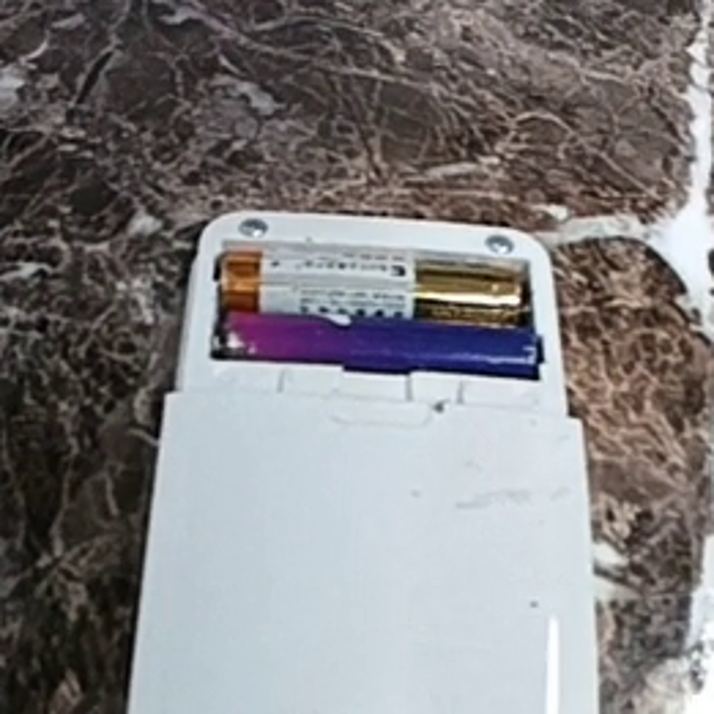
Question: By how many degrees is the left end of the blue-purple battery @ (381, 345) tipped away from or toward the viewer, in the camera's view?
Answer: Toward by 4°

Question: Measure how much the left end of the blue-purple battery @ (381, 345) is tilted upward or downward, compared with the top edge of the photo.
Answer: Up by 4°

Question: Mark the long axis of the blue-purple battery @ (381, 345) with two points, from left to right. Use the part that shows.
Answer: (222, 336) and (540, 359)

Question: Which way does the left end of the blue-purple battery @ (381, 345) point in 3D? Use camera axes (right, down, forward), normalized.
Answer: [-1.00, -0.06, -0.04]

